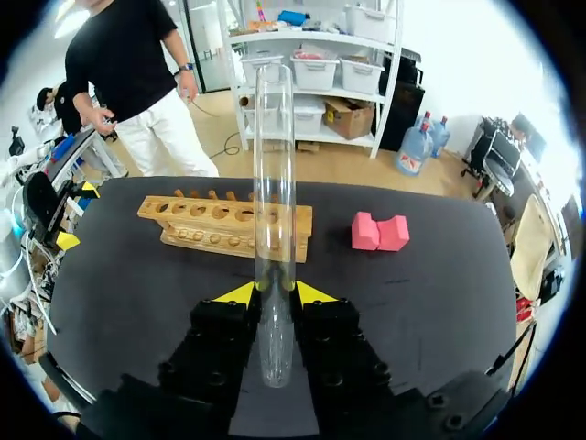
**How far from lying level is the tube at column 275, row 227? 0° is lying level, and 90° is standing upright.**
34 degrees.

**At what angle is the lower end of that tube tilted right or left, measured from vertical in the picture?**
0 degrees.

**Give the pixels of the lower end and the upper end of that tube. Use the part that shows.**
column 277, row 387 and column 276, row 65

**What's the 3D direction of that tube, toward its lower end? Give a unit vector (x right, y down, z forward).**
x=0.00, y=1.00, z=0.02

